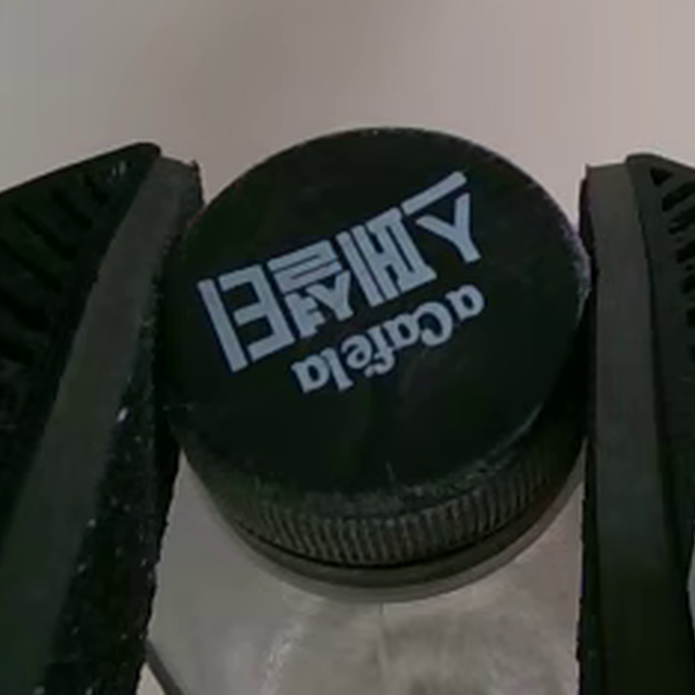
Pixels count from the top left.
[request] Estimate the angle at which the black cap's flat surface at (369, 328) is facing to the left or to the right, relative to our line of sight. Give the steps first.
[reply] Normal (right, down, forward): x=-0.13, y=-0.42, z=-0.90
Result: 7 degrees to the left
